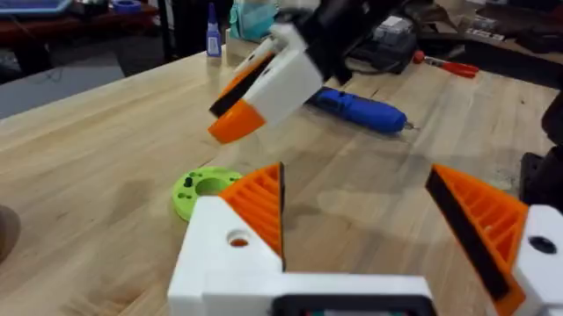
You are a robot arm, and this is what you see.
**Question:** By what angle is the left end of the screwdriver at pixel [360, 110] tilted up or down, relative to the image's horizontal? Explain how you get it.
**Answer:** Ends: left [309, 92]; right [414, 129]
Result: up by 19°

